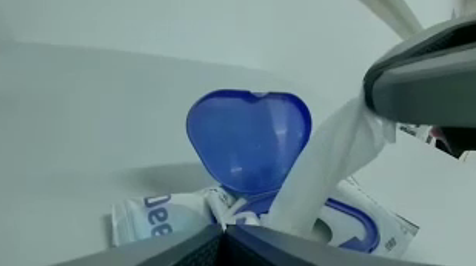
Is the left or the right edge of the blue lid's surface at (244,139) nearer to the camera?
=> Left
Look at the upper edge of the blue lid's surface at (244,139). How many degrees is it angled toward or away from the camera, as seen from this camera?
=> 7 deg toward
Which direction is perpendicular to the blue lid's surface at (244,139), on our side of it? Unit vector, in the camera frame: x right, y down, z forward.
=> (0.39, 0.08, -0.92)
